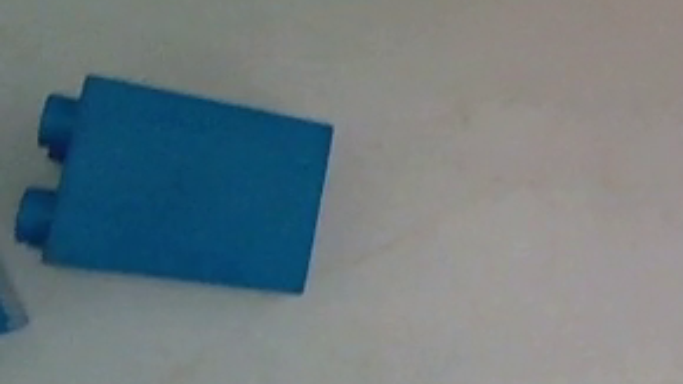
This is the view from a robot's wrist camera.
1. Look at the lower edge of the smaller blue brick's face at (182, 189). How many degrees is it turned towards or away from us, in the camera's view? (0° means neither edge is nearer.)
6° towards us
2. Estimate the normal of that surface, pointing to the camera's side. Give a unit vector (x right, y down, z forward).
(0.16, -0.10, -0.98)
